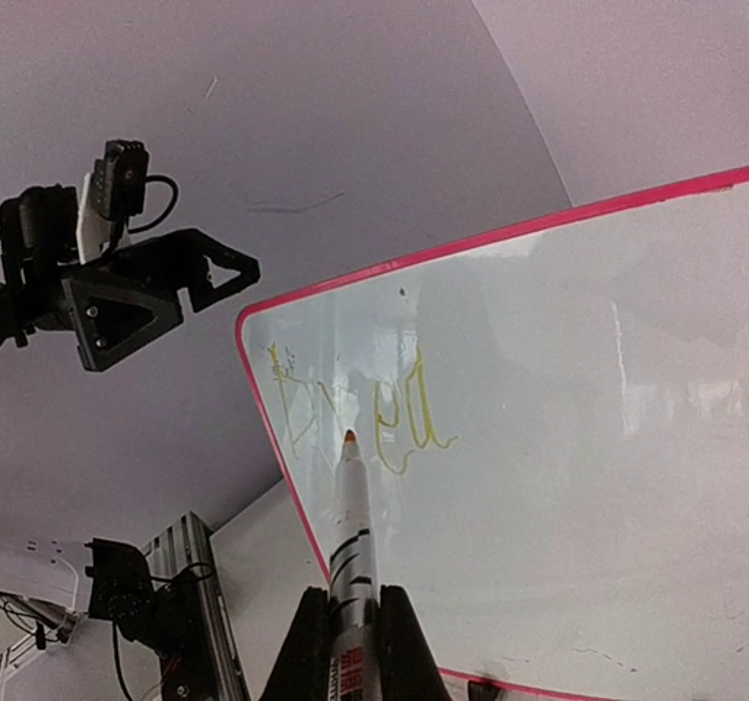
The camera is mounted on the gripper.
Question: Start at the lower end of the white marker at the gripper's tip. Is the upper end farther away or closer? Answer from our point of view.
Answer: Farther away

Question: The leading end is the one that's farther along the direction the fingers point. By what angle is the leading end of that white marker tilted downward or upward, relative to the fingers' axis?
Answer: Down by 2 deg

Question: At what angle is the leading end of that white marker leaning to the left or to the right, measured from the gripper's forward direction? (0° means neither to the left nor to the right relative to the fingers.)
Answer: Left by 1 deg

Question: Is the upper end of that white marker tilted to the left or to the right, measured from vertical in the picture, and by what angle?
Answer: Left by 1 deg

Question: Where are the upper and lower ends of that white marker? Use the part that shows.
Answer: [351, 430] and [355, 700]

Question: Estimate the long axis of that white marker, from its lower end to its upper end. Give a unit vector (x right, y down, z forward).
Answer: (-0.05, -0.41, 0.91)

